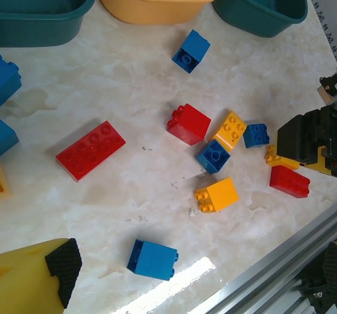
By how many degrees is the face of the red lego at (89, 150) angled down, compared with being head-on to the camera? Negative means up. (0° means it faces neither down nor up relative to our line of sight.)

-16

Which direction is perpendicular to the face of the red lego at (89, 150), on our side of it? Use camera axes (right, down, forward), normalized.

x=0.34, y=-0.25, z=-0.91

